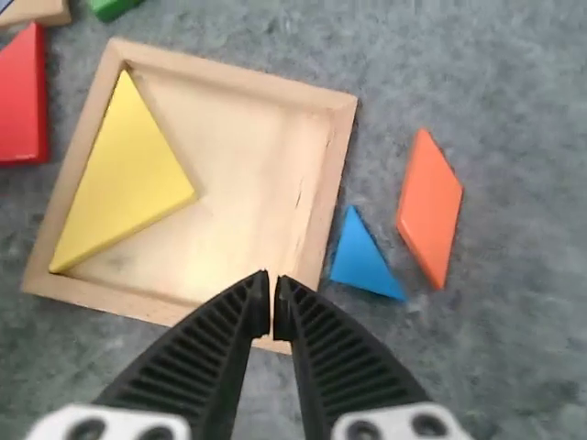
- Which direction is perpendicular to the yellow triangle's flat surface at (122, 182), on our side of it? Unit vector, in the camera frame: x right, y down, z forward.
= [0.02, -0.19, -0.98]
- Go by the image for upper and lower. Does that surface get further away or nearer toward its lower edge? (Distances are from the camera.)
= Nearer
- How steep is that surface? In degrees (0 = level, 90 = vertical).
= 1°
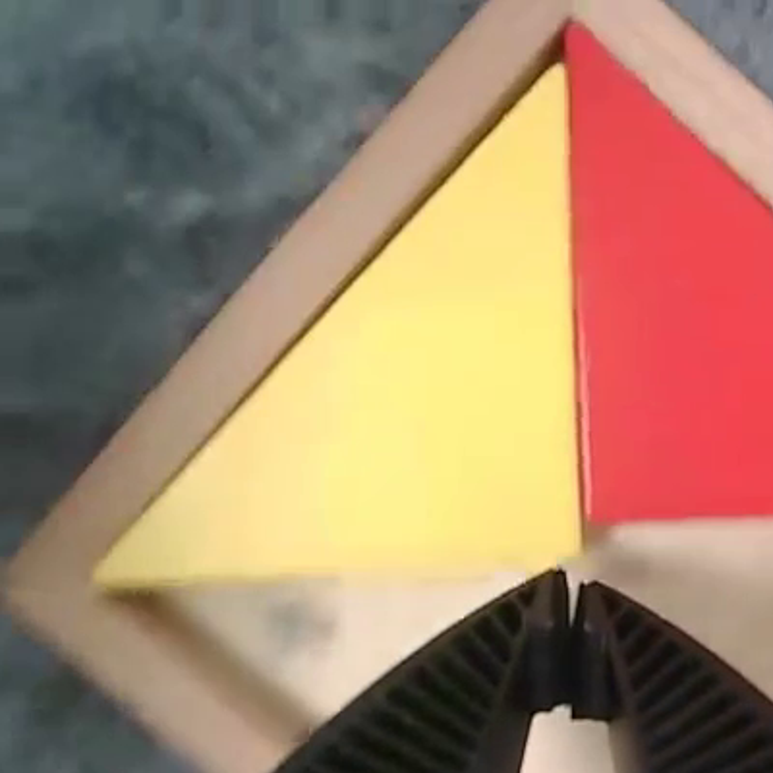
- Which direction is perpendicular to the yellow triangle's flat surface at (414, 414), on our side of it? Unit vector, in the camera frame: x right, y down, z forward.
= [-0.25, -0.04, -0.97]
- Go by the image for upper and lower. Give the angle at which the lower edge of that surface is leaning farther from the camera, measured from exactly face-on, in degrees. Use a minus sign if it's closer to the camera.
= 0
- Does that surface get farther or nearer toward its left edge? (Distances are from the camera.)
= Farther
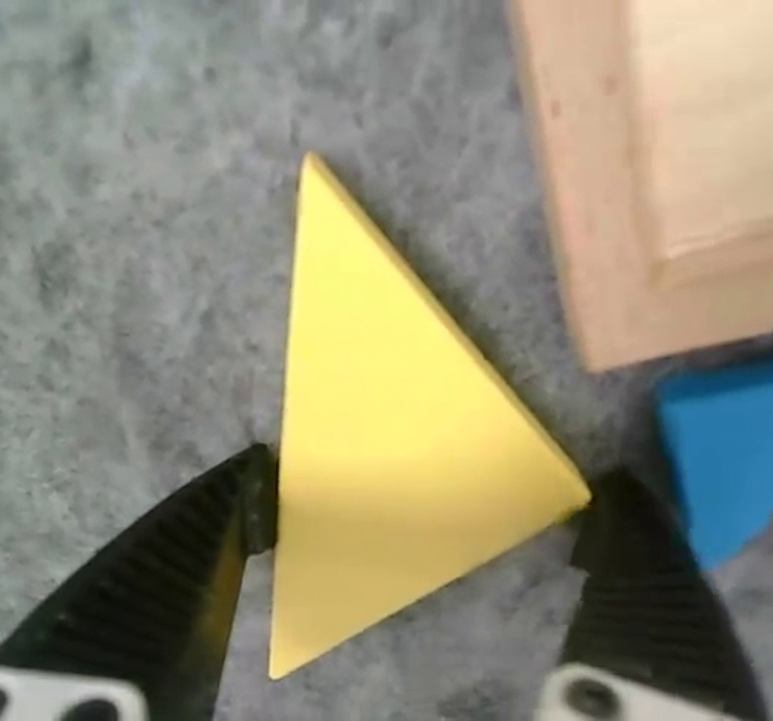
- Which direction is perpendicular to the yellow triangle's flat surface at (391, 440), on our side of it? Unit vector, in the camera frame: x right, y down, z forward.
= [0.00, 0.46, -0.89]
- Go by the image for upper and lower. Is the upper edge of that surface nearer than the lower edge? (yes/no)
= Yes
